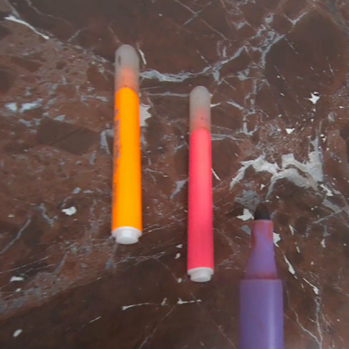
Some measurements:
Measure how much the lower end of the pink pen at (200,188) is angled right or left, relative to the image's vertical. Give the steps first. Ends: lower (200,282); upper (200,86)
Result: 0 degrees
